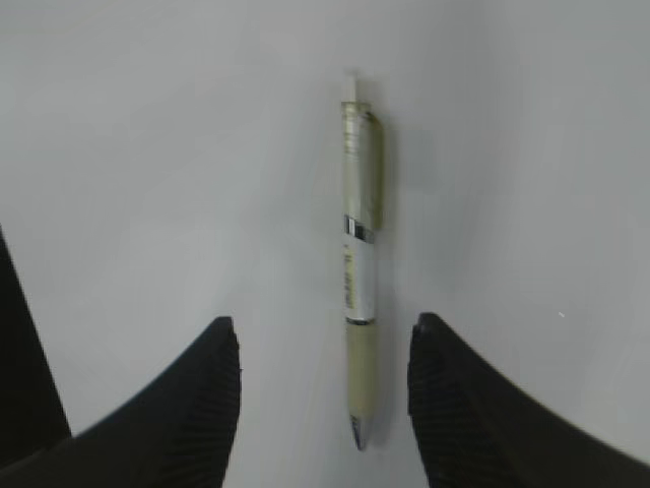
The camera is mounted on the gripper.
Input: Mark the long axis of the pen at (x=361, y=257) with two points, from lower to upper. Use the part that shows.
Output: (x=359, y=449) and (x=363, y=75)
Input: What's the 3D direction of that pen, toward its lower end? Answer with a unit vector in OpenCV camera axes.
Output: (0.00, 0.99, 0.13)
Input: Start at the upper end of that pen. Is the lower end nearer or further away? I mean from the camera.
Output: further away
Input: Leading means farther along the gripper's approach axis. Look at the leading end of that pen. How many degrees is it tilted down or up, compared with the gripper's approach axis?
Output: 71° up
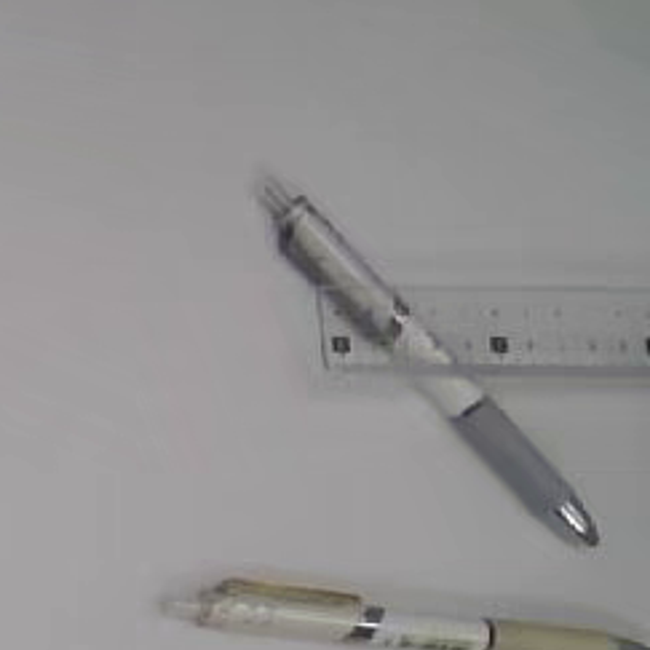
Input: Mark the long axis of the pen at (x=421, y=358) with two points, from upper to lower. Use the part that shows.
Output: (x=258, y=184) and (x=595, y=544)
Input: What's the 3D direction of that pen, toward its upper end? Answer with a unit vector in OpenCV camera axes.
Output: (-0.66, -0.75, 0.00)
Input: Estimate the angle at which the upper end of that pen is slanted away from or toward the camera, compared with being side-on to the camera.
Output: 3° toward
